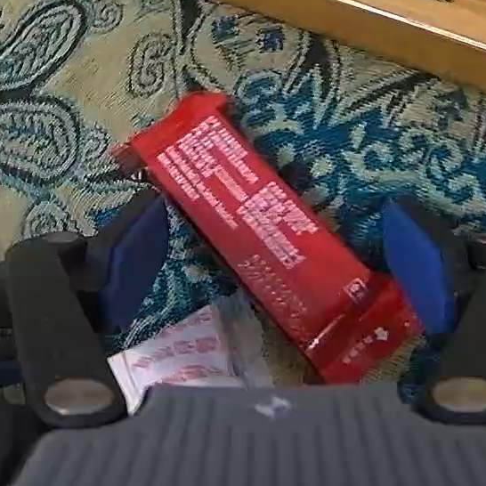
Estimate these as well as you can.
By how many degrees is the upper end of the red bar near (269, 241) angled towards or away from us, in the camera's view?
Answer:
12 degrees away.
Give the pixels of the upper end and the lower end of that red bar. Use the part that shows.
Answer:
(159, 113) and (384, 363)
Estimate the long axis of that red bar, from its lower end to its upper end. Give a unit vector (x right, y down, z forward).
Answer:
[-0.64, -0.74, 0.23]
